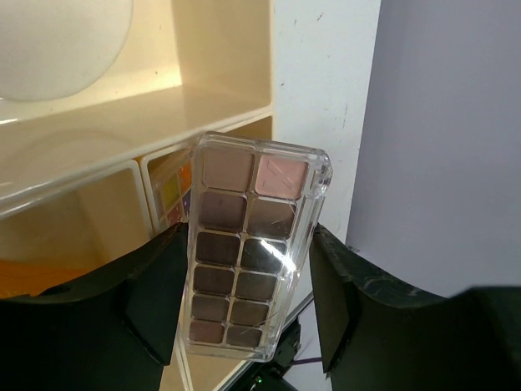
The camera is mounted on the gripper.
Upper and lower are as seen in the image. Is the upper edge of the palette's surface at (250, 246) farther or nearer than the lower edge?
Nearer

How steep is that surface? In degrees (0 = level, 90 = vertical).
49°

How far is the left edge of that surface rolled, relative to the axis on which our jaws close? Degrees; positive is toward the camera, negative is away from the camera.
1

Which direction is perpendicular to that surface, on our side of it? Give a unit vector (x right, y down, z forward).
[0.01, 0.46, -0.89]

